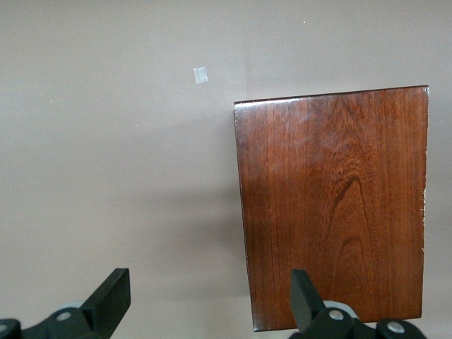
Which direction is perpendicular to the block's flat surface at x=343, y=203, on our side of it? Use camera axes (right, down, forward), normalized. (0.00, 0.15, -0.99)
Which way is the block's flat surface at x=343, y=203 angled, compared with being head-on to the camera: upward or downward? downward
